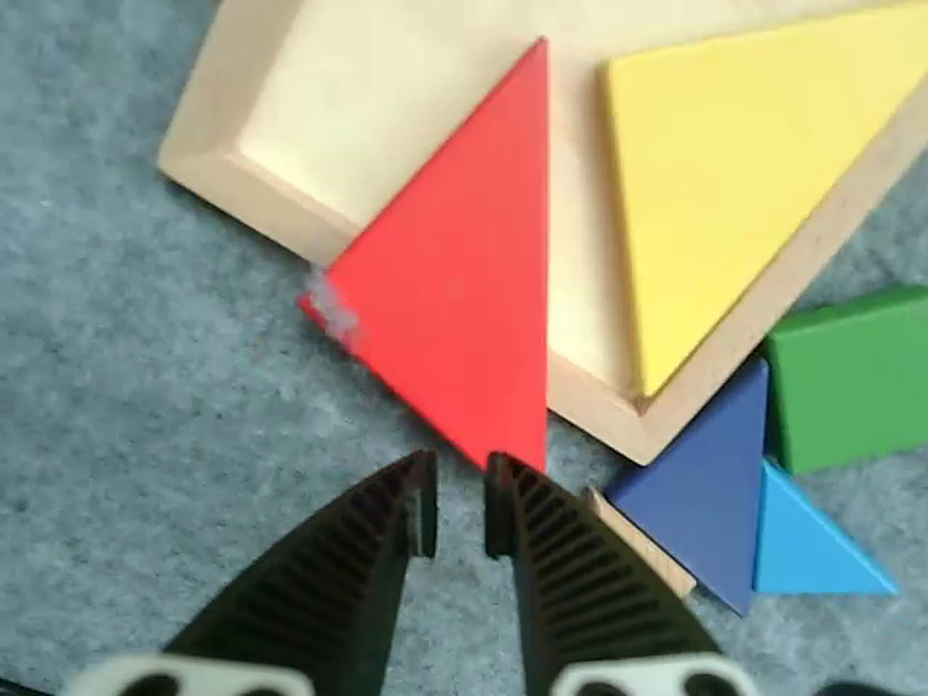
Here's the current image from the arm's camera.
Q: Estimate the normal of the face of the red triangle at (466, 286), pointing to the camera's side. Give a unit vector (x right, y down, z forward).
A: x=0.05, y=0.33, z=-0.94
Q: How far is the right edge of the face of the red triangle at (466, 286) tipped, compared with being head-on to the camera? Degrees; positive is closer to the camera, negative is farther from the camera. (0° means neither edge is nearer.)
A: -3
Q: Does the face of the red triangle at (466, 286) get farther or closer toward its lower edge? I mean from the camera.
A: Farther
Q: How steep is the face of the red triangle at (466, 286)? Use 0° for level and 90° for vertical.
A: 5°
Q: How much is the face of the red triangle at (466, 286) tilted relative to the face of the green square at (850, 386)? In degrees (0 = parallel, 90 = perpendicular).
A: 4°
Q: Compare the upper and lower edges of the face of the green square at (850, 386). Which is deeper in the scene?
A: The lower edge
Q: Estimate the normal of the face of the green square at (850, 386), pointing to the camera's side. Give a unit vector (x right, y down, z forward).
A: x=-0.03, y=0.34, z=-0.94
